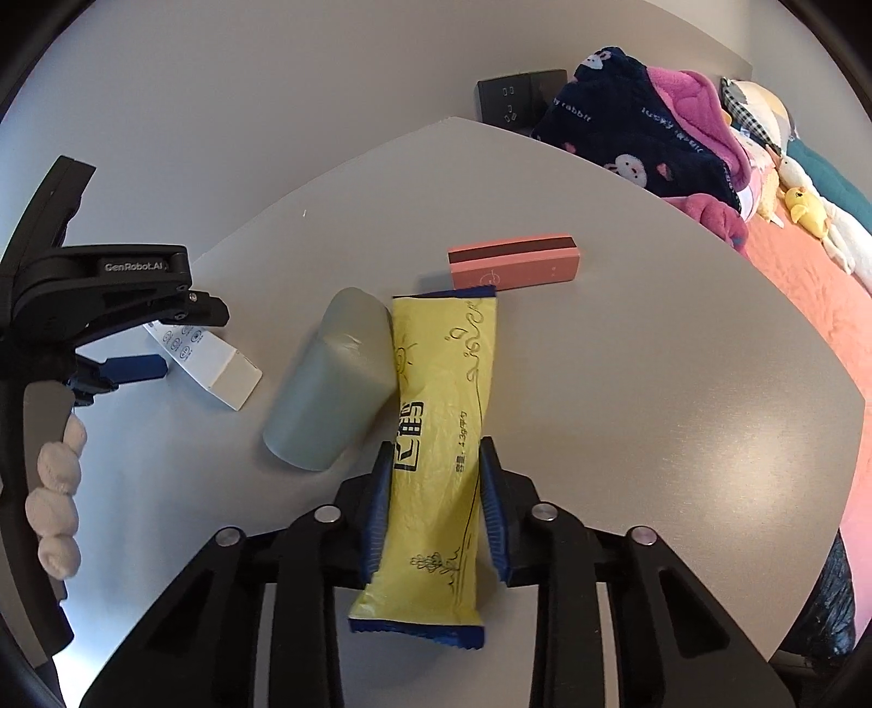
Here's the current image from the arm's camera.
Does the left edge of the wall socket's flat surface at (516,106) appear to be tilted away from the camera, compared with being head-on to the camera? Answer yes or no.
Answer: no
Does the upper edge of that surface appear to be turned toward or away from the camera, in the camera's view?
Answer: toward
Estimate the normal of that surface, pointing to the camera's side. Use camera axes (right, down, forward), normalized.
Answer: x=0.54, y=0.63, z=-0.57
